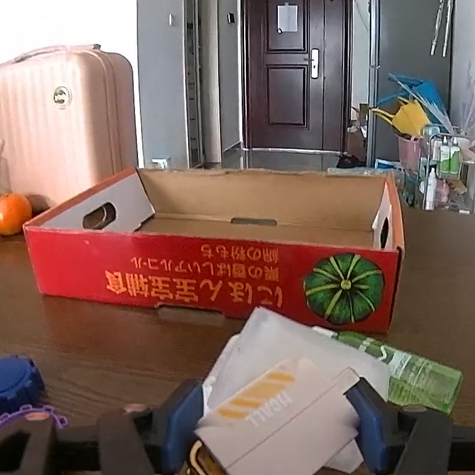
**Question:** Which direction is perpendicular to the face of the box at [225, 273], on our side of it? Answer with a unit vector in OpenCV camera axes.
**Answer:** (-0.27, 0.41, -0.87)

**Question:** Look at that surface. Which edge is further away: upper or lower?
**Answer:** the lower edge

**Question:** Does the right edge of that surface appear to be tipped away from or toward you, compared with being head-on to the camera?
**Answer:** toward me

